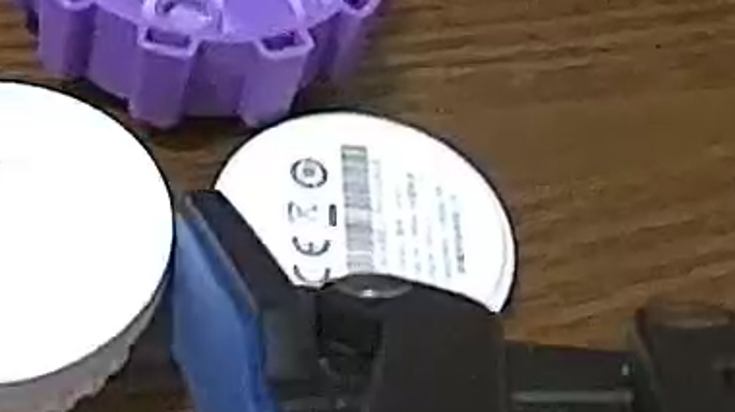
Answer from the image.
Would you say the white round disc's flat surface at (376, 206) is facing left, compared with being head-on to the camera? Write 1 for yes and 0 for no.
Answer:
0
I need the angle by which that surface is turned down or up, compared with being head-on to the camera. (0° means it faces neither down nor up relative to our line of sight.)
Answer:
Up by 40 degrees.
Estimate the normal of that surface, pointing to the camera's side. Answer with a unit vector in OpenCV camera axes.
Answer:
[0.23, -0.63, -0.75]
